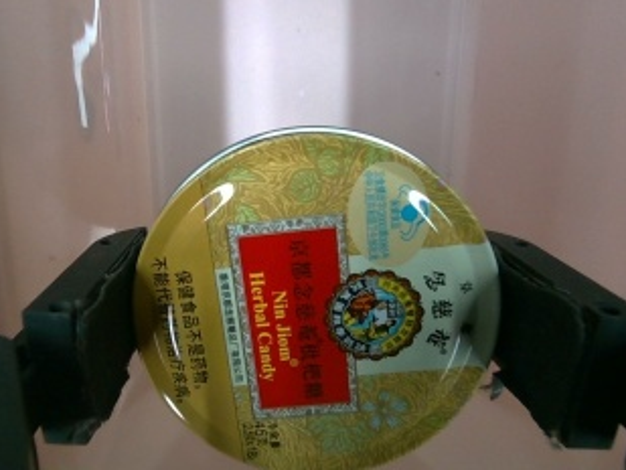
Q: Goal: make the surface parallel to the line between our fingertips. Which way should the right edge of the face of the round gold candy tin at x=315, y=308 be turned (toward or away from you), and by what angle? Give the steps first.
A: Normal (right, down, forward): (0.06, 0.22, -0.97)
Line between the fingertips: (0.99, 0.00, 0.11)
Result: turn it away from me by 3°
